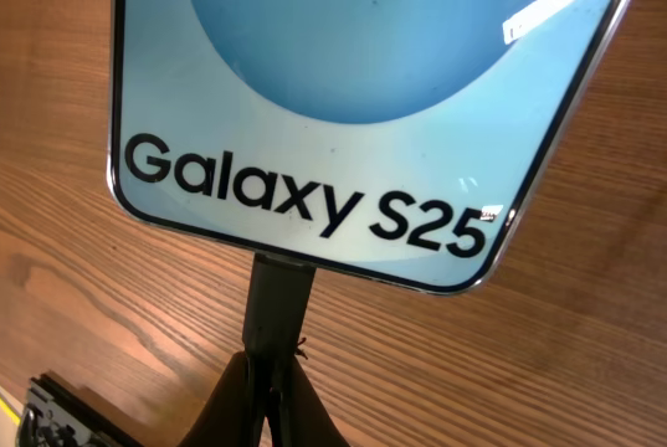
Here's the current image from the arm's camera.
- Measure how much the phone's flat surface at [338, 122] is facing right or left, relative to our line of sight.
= left by 3°
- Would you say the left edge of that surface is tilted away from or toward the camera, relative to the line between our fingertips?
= away from the camera
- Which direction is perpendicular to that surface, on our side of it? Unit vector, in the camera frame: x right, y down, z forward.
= [-0.06, 0.34, -0.94]
